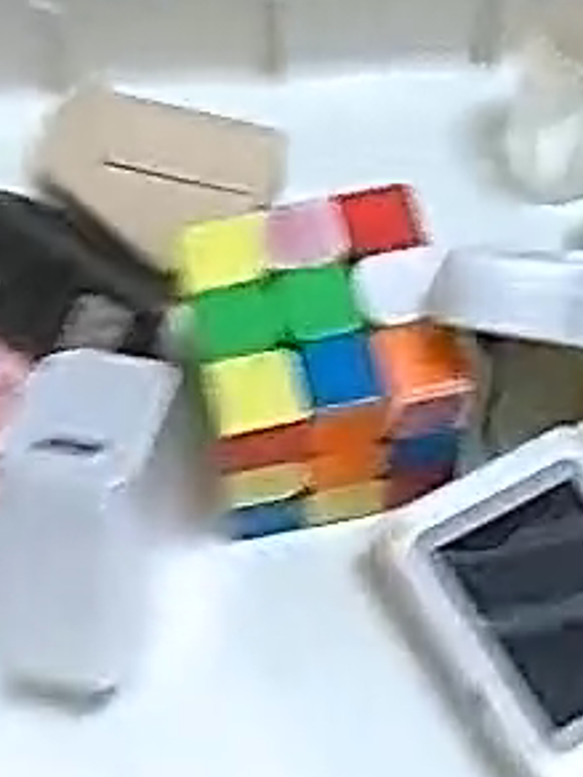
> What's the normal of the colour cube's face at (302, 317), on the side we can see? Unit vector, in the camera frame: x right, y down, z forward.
(-0.01, -0.48, -0.88)
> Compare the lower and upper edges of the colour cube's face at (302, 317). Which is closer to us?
lower
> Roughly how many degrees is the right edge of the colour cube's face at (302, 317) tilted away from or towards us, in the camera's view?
0 degrees
